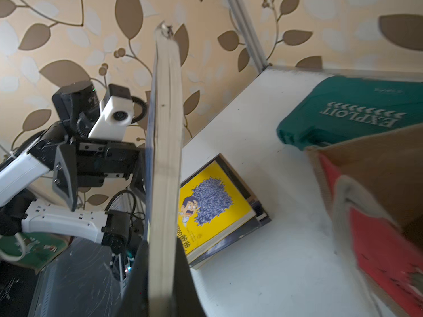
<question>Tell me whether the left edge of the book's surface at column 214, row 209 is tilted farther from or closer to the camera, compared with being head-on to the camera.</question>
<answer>farther</answer>
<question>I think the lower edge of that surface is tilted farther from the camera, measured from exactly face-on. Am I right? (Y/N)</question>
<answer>N</answer>
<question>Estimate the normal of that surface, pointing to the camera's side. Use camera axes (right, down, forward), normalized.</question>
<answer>[-0.46, -0.57, -0.68]</answer>
